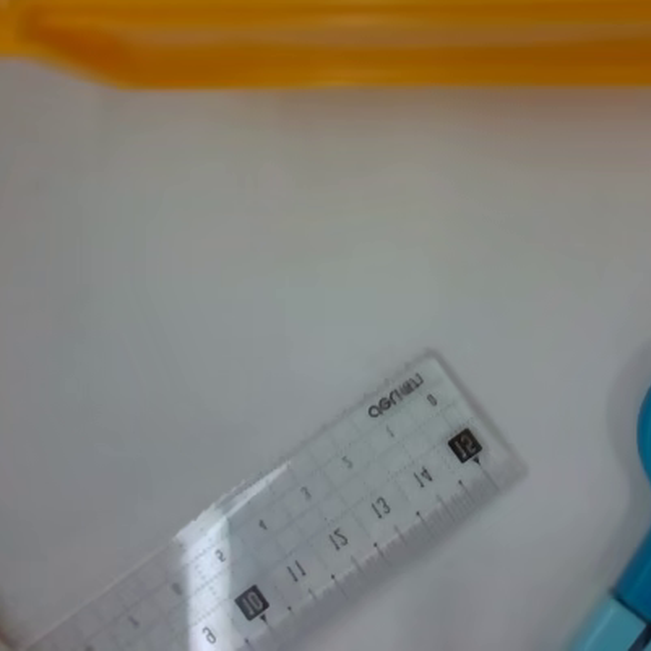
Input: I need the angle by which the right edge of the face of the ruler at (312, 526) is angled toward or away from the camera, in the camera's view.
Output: Toward by 7°
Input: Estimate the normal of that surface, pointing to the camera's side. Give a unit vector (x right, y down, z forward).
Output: (-0.10, 0.06, -0.99)
